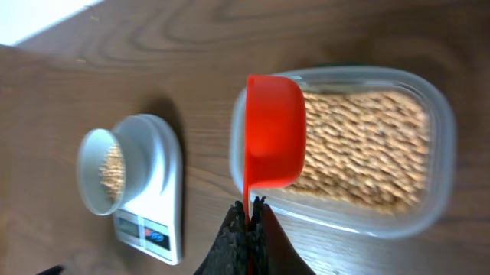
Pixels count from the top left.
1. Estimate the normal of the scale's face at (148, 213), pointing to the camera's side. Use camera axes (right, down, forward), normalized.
[-0.54, 0.13, -0.83]
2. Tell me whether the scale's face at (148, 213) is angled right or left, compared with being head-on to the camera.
left
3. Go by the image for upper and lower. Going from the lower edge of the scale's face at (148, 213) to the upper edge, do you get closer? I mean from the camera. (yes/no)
yes
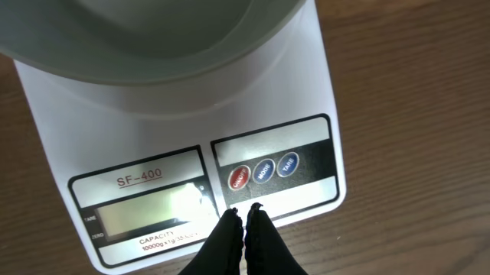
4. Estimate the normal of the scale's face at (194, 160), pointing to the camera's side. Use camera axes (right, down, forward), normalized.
[0.16, 0.18, -0.97]
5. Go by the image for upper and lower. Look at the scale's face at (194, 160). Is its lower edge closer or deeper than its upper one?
deeper
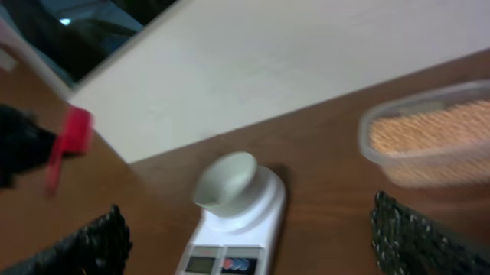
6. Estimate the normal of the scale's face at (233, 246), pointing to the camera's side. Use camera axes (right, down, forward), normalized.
[-0.54, -0.69, -0.48]
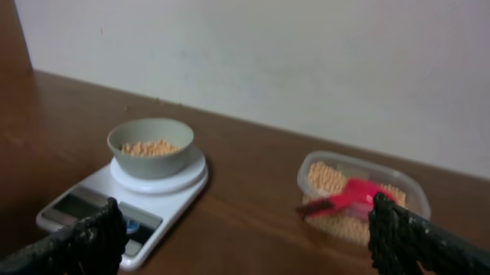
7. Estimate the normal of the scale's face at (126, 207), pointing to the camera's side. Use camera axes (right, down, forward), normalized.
[0.04, -0.85, -0.53]
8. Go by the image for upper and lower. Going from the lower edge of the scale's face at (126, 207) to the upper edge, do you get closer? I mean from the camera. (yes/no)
no
